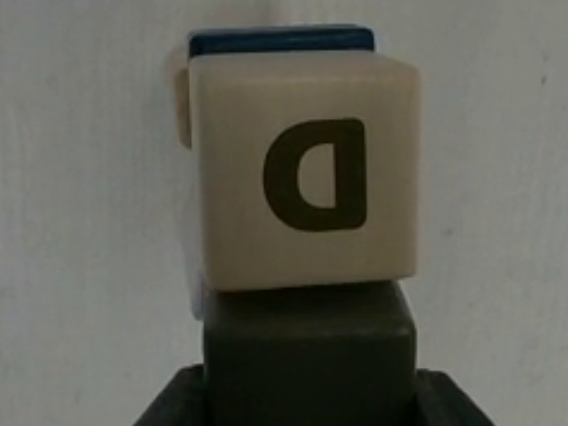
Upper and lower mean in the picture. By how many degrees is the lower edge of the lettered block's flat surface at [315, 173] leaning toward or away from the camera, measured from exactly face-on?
7° away.
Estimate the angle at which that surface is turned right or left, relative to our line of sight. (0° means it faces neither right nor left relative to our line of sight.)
8° right.
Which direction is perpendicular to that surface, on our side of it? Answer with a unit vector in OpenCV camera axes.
(0.11, 0.15, -0.98)
